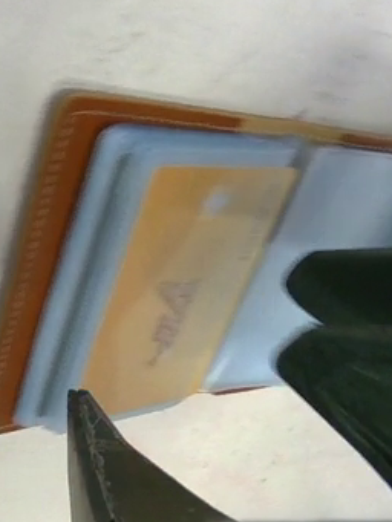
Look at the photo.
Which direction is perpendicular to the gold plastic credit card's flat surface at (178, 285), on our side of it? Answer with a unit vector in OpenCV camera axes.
[0.62, 0.50, -0.61]
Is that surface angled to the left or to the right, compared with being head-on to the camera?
right
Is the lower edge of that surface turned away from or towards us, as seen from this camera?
away
